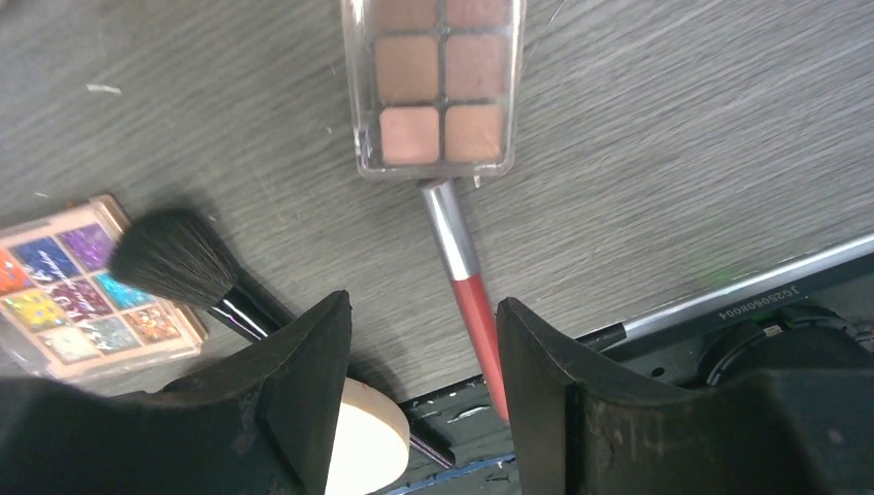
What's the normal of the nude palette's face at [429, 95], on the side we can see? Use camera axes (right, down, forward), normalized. (-0.01, 0.47, -0.88)
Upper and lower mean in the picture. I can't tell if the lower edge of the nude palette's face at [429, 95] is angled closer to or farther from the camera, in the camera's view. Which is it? farther
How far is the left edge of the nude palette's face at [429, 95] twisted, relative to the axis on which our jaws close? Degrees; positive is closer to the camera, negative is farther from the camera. -1
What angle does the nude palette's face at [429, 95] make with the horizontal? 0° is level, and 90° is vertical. 6°
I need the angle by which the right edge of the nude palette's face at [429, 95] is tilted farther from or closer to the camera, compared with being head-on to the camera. 1° closer
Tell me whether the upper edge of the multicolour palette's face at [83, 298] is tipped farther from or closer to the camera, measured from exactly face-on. closer
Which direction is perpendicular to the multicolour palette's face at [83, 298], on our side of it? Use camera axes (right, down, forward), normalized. (0.07, 0.50, -0.86)
